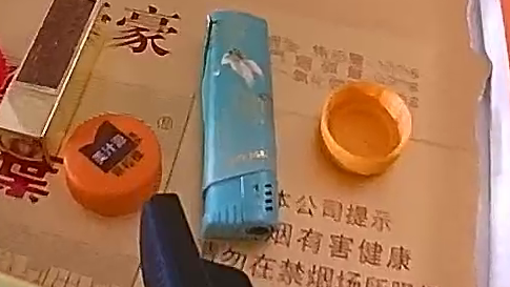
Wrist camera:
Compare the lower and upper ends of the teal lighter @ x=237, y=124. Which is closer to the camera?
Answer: Lower.
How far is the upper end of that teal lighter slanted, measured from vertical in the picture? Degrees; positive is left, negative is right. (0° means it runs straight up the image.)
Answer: 2
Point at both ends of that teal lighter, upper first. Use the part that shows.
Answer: x=231, y=11 and x=240, y=238
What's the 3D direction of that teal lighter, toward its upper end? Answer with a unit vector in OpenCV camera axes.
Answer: x=-0.05, y=-0.85, z=0.53
